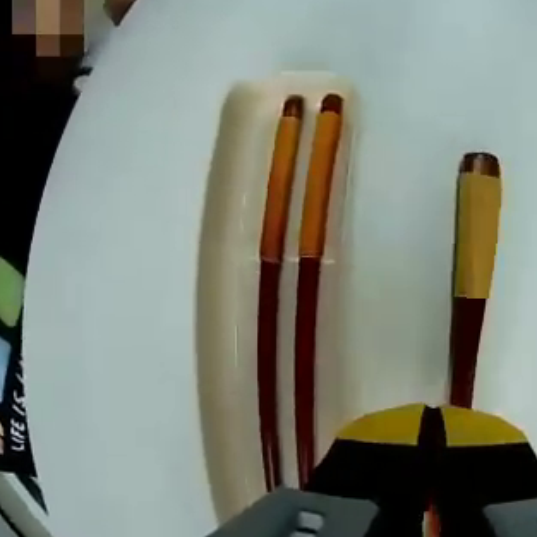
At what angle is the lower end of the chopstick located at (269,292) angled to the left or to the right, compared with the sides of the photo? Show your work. Ends: lower (275,489); upper (296,96)
Result: 3° left
